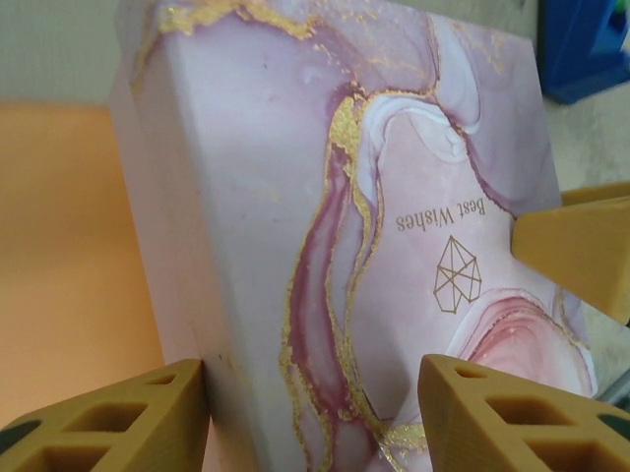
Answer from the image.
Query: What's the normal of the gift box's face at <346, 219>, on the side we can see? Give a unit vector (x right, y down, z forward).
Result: x=0.59, y=-0.09, z=-0.80
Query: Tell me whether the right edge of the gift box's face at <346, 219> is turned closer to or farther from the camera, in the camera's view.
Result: Farther.
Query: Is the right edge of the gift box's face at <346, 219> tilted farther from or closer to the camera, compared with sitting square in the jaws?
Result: Farther.
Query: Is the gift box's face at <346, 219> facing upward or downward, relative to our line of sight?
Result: Up.
